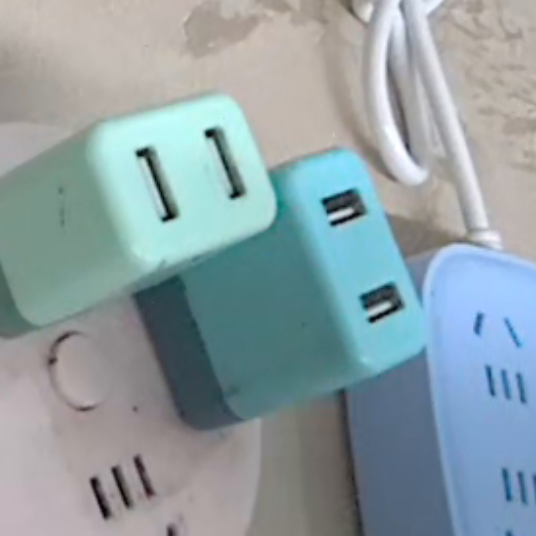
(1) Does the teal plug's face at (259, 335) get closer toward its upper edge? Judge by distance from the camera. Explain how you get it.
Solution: Normal (right, down, forward): x=-0.53, y=0.26, z=-0.81
Result: Yes.
